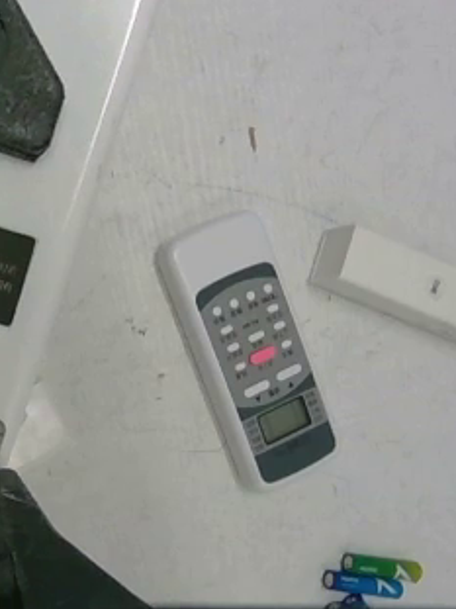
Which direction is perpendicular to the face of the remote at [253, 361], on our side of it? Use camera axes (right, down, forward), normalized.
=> (0.48, -0.05, -0.88)
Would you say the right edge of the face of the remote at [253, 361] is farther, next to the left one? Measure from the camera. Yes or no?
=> yes
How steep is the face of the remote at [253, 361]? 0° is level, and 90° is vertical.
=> 1°
